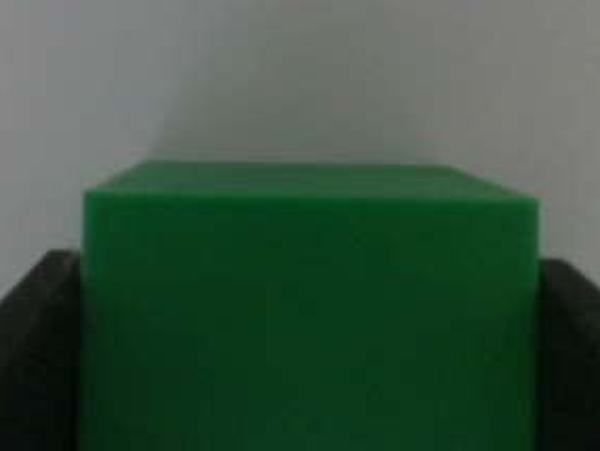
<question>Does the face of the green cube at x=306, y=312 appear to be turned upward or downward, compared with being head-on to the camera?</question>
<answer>Down.</answer>
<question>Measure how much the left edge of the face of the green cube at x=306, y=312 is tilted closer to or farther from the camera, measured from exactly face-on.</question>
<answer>3° closer.</answer>
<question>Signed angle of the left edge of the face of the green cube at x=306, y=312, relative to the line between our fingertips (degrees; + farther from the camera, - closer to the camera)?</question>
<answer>0</answer>
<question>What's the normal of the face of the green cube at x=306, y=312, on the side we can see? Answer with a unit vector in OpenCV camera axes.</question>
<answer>(0.05, 0.10, -0.99)</answer>
